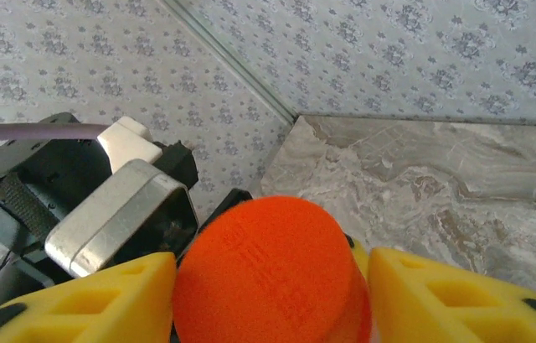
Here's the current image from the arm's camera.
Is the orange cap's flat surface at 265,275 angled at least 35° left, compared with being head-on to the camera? no
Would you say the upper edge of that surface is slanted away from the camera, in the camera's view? yes
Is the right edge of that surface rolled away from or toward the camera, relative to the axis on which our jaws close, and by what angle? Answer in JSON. {"direction": "toward", "degrees": 12}
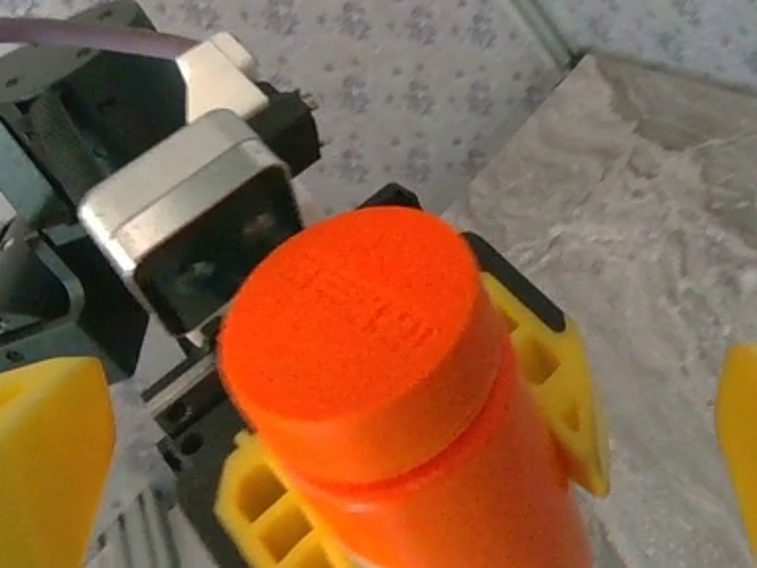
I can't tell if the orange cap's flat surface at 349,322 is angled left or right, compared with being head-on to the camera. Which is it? left
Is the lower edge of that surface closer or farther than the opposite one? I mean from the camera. closer
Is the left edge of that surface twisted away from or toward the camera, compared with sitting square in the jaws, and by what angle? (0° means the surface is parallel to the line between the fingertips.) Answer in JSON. {"direction": "away", "degrees": 14}
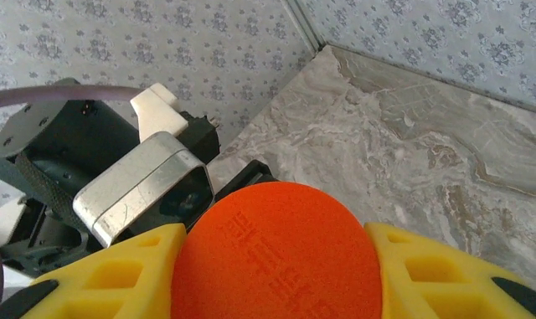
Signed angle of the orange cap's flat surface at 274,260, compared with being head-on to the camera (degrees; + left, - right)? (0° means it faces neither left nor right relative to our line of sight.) 1
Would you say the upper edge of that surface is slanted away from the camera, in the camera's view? yes
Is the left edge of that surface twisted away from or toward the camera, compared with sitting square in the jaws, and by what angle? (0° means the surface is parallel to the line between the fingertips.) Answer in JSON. {"direction": "away", "degrees": 1}
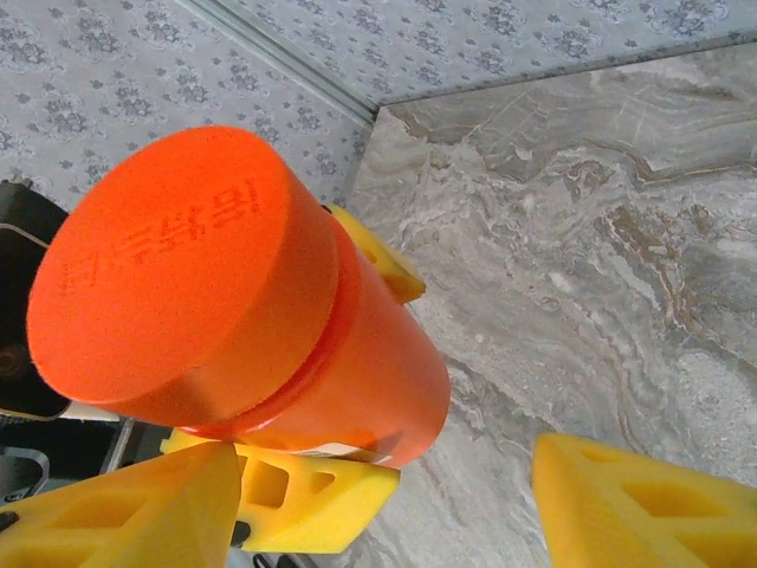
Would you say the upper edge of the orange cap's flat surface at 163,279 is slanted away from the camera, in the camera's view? yes
